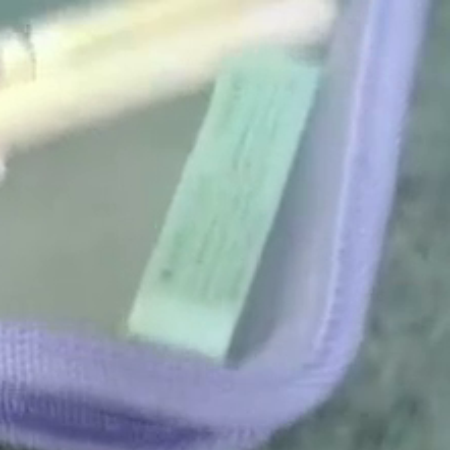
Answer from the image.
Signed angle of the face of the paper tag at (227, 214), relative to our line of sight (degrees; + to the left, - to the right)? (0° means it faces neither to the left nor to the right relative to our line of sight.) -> -17
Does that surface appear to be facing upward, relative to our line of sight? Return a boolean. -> true
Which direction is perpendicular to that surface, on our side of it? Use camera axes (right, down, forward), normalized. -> [0.24, -0.55, -0.80]
